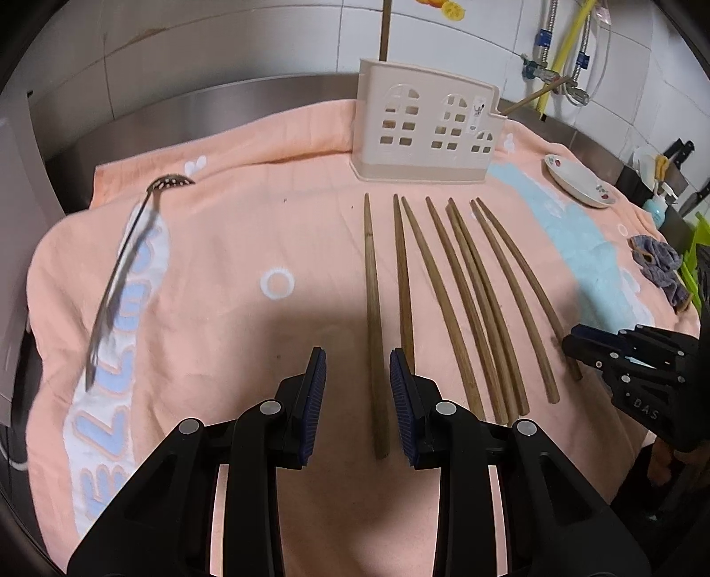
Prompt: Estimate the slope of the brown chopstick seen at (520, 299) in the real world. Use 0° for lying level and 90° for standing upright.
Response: 0°

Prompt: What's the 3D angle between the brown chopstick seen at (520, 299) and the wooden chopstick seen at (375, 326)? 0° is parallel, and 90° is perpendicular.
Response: 1°

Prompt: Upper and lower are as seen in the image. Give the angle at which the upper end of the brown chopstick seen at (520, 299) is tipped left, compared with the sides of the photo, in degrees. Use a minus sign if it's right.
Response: 23

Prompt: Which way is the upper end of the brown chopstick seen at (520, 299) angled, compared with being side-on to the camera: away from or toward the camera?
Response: away from the camera

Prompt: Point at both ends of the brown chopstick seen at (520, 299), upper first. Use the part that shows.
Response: (471, 201) and (555, 403)

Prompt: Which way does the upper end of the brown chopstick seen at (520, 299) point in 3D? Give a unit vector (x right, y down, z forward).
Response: [-0.03, -0.78, 0.62]

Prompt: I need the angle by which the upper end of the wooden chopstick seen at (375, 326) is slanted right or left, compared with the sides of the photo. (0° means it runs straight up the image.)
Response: 3° left

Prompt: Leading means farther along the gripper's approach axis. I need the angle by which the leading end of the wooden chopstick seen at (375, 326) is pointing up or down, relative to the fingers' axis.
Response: 36° up

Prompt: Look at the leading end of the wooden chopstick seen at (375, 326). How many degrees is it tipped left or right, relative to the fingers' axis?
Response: 1° left

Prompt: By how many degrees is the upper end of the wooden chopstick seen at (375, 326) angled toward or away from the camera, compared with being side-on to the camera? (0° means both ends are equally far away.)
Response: 39° away from the camera

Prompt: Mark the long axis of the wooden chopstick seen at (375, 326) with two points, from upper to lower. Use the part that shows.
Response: (365, 193) and (381, 459)

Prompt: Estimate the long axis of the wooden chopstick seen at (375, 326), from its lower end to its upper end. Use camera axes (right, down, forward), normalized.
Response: [-0.01, -0.78, 0.62]

